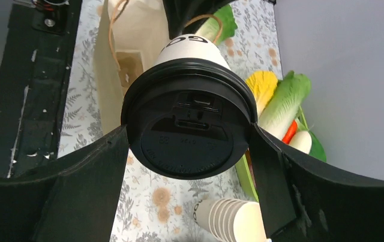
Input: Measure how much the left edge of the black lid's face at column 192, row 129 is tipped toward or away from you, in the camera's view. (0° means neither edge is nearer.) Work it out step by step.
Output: Normal (right, down, forward): (0.01, 0.62, -0.79)
Result: toward me by 1 deg
